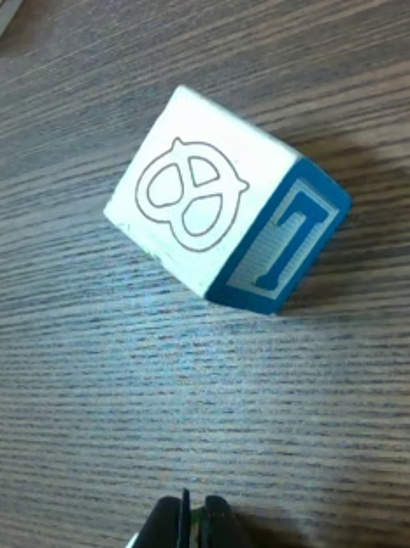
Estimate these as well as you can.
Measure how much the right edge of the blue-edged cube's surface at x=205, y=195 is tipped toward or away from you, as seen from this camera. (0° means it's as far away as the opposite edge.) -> 32 deg toward me
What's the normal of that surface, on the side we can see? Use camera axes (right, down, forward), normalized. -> x=-0.51, y=-0.16, z=-0.85
